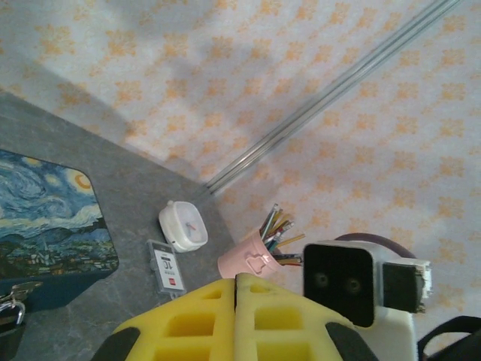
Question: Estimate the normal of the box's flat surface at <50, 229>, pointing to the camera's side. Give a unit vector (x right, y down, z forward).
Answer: (0.78, -0.58, -0.22)

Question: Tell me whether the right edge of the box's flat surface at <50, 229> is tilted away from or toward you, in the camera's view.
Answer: away

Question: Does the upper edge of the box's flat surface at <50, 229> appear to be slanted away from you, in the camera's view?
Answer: yes

